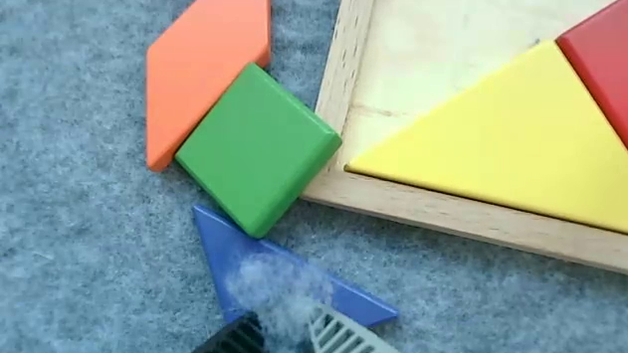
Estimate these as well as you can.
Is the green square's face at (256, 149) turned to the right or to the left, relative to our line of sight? left
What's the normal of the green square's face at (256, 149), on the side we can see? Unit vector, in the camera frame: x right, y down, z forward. [-0.30, -0.21, -0.93]
